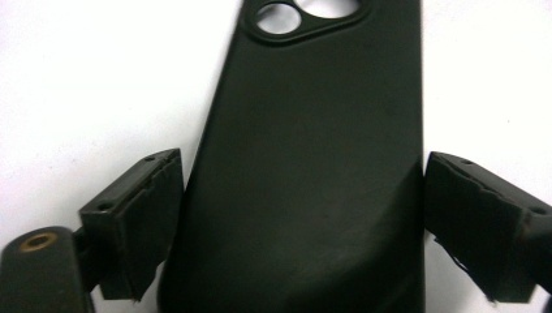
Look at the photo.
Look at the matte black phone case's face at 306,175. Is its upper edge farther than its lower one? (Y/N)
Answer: Y
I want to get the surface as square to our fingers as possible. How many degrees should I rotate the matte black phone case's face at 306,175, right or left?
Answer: turn it right by 2 degrees
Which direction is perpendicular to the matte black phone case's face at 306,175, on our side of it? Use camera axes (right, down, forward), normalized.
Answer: (-0.03, -0.32, -0.95)
